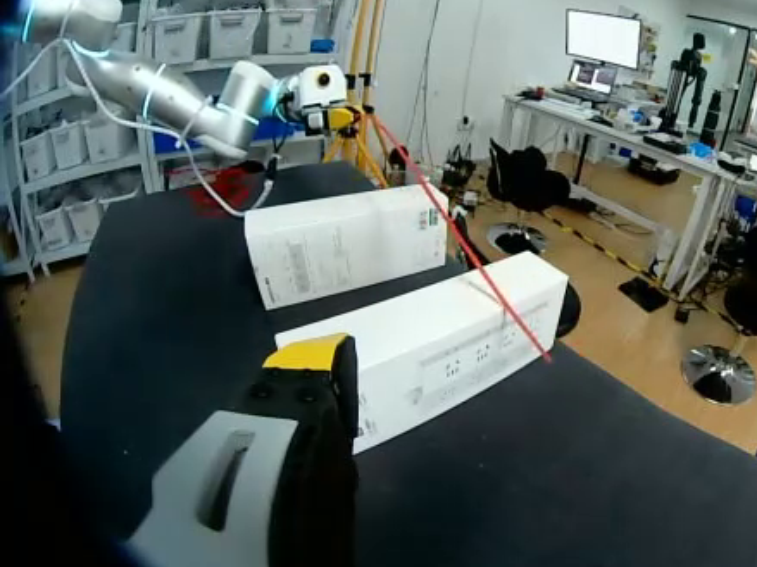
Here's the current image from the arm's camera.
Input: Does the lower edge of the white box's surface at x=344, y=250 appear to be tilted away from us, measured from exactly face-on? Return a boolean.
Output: True
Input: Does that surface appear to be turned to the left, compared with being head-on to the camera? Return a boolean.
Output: False
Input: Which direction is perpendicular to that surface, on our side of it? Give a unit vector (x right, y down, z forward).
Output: x=0.36, y=0.56, z=-0.75
